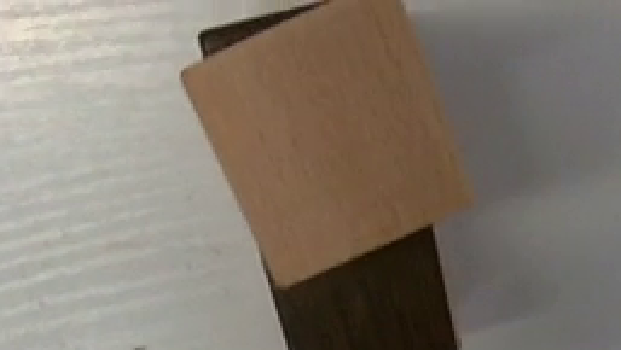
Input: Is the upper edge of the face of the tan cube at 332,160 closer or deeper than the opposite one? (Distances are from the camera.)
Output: Closer.
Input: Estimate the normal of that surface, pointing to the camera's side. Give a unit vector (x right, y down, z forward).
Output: x=0.01, y=0.17, z=-0.99
